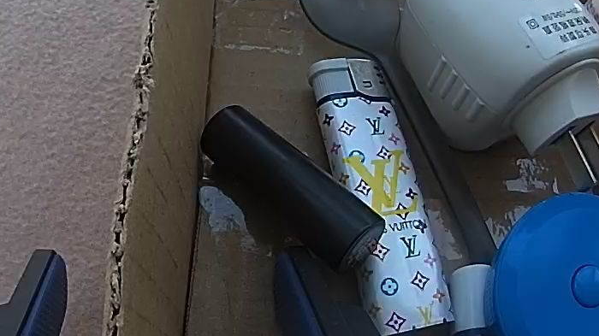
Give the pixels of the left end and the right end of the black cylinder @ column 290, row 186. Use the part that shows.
column 212, row 116 and column 367, row 257
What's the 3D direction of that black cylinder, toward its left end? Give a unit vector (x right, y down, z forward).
[-0.69, -0.59, 0.43]
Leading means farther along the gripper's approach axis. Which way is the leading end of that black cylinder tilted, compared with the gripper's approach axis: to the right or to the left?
left
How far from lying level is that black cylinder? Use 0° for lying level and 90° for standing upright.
14 degrees
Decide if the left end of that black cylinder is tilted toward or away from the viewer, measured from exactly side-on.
away
